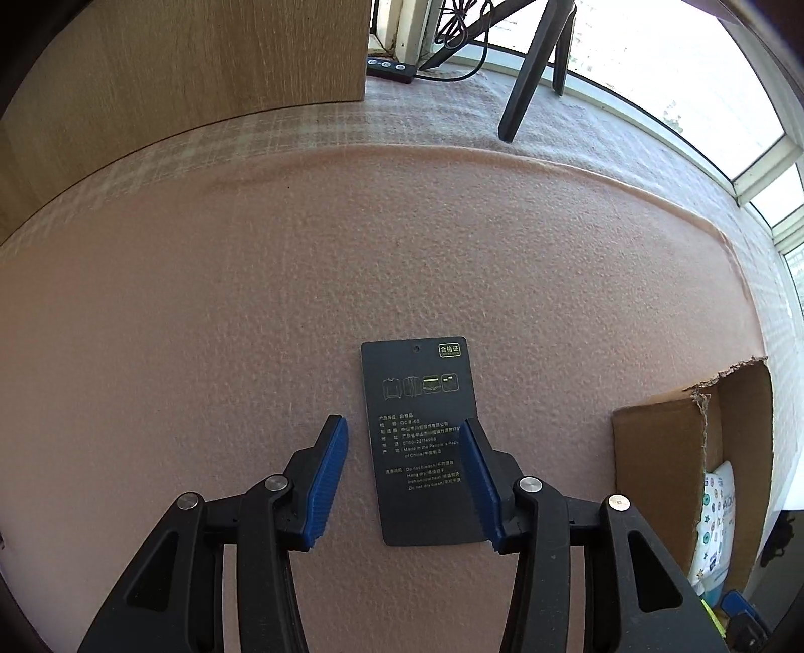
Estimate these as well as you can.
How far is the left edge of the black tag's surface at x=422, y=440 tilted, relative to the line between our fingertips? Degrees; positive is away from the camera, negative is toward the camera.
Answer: -6
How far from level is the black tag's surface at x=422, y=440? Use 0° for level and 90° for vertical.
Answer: 1°
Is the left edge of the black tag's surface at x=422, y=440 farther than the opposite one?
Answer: no
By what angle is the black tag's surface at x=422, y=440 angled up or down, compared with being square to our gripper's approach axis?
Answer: up by 31°
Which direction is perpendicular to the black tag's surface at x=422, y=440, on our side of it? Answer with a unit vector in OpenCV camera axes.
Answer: (0.11, -0.32, -0.94)
